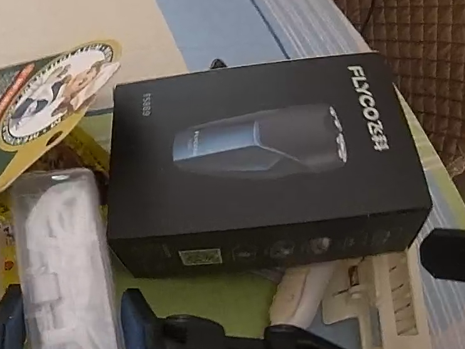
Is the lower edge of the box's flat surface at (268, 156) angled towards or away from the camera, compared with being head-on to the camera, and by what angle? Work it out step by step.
Normal (right, down, forward): (-0.05, -0.48, -0.87)
Result: Towards by 31°.
